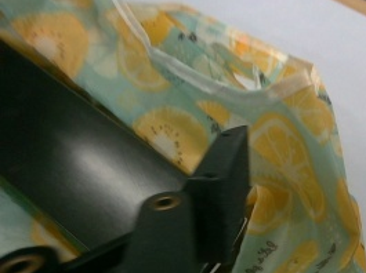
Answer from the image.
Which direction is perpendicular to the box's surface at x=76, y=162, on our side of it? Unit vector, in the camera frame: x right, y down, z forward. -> [-0.08, -0.58, -0.81]
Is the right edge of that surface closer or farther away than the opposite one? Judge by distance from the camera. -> Closer
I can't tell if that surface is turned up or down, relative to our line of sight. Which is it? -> Up
